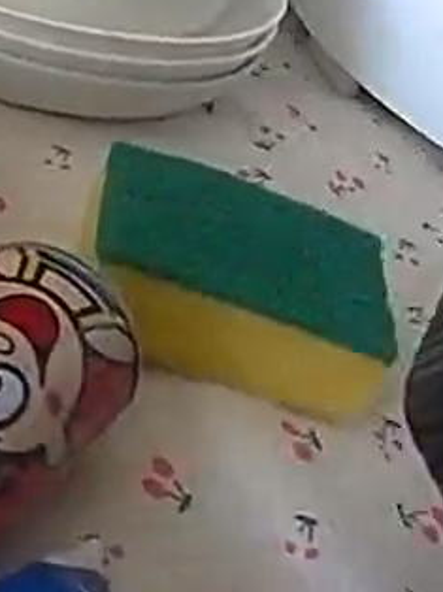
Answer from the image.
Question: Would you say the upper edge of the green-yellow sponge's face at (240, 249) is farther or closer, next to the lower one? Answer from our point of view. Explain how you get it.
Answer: Normal (right, down, forward): x=0.38, y=-0.71, z=-0.59
Result: farther

